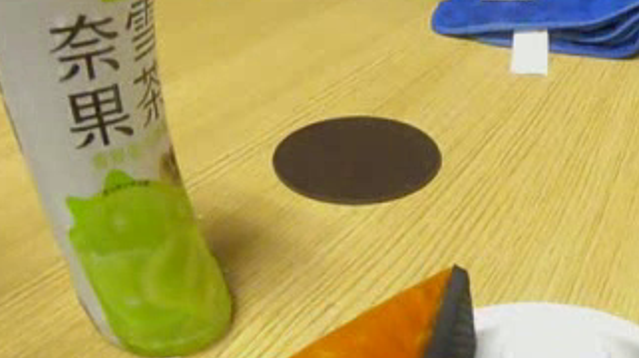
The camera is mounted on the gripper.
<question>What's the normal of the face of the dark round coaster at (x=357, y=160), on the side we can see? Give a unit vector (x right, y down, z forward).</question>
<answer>[-0.10, -0.81, -0.58]</answer>
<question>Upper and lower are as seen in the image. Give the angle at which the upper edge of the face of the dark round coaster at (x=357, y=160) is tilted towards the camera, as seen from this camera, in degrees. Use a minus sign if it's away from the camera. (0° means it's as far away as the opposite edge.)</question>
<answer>-56</answer>
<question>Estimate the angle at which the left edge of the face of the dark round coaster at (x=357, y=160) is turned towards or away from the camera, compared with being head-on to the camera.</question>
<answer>away by 7°</answer>
